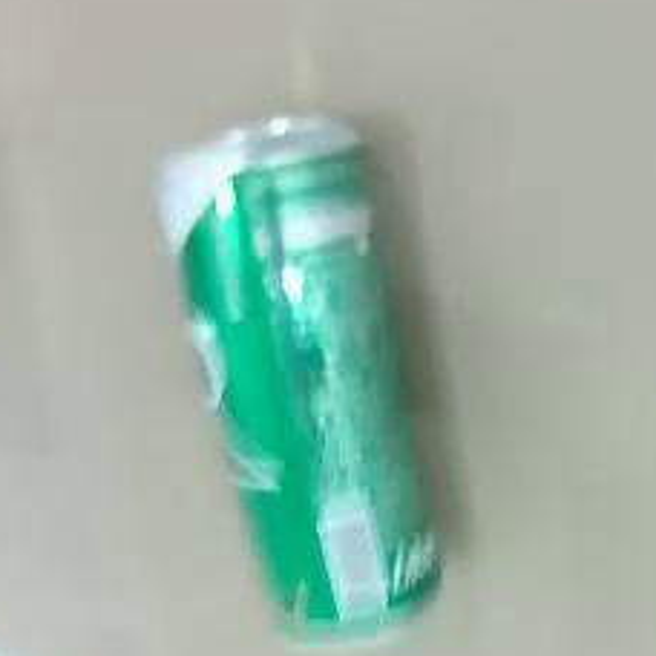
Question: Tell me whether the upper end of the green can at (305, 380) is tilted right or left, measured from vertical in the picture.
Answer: left

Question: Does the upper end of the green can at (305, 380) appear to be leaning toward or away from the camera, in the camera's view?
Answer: toward

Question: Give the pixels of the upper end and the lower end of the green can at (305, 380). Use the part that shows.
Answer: (249, 124) and (370, 634)

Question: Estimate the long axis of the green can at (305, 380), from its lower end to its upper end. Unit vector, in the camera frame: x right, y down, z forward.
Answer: (-0.21, -0.95, -0.23)

